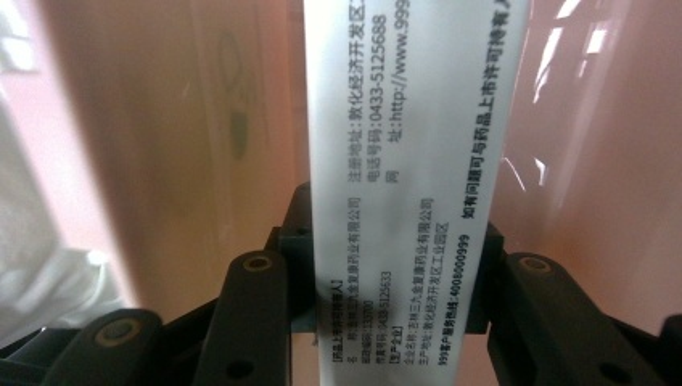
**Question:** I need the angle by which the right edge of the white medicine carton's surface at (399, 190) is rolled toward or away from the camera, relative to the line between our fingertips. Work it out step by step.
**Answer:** Normal (right, down, forward): (-0.05, 0.43, -0.90)
Line between the fingertips: (1.00, 0.01, 0.01)
Result: Toward by 3°.

